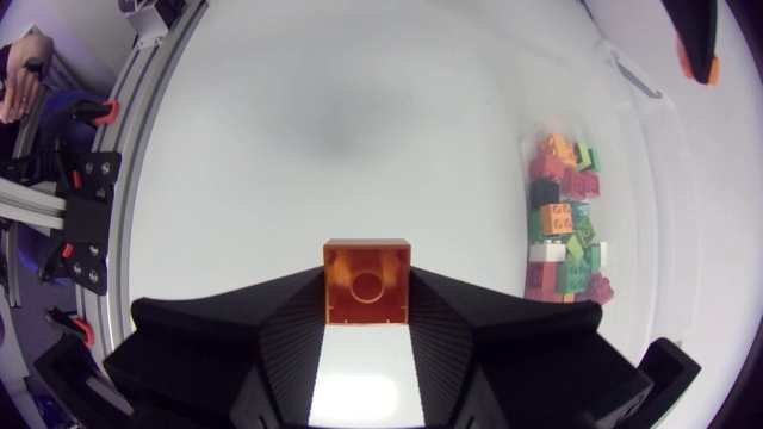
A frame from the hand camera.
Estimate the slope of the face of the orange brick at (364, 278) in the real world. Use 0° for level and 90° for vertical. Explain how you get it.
Normal (right, down, forward): (0.07, 0.05, -1.00)
Up: (0.15, -0.14, -0.98)
Result: 12°
